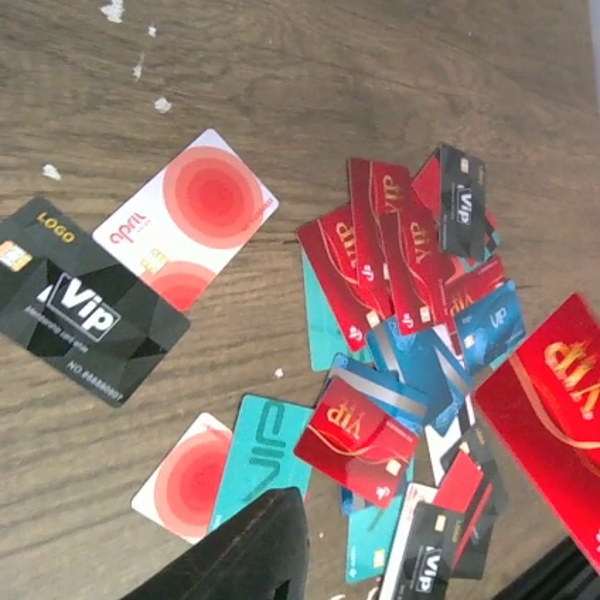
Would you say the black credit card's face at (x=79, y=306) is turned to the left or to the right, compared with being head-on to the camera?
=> to the right
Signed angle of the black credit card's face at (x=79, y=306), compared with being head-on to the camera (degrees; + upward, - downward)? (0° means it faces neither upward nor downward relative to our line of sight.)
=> 3
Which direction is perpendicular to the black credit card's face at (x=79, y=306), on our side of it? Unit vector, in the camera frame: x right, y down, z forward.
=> x=0.53, y=-0.06, z=-0.84
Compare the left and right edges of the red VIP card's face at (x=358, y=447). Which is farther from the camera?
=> the right edge
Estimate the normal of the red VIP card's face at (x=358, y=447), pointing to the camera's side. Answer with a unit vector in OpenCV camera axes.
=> x=0.52, y=-0.05, z=-0.85
